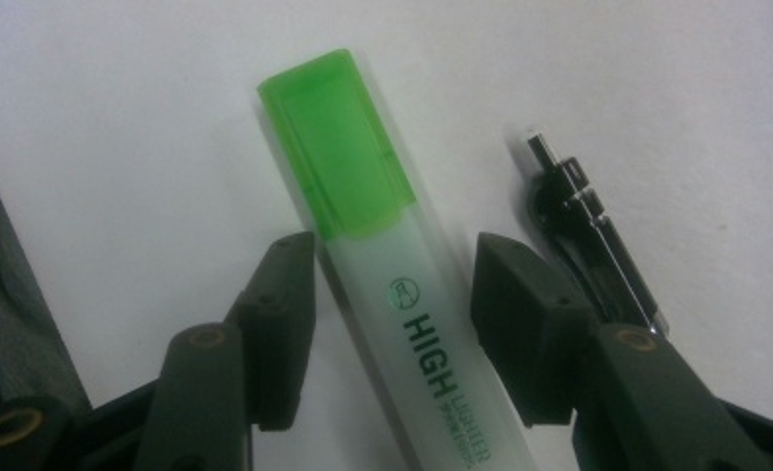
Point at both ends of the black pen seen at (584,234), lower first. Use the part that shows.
(644,342) and (529,138)
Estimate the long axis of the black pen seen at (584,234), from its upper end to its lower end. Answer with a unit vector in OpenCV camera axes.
[0.48, 0.88, -0.01]
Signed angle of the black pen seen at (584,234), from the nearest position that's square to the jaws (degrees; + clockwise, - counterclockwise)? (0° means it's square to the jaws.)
-30
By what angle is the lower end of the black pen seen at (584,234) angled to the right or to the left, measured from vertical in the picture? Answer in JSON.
{"direction": "right", "degrees": 29}
